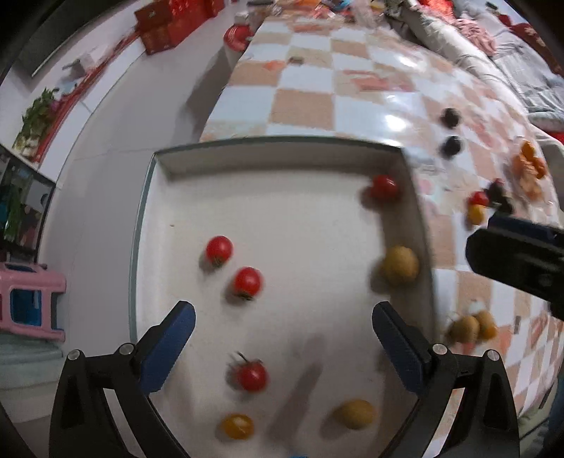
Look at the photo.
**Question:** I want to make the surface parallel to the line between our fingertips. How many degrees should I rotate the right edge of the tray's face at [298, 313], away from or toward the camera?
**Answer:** 0°

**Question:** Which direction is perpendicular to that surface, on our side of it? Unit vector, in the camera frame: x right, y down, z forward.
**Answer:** x=0.00, y=-0.30, z=-0.95

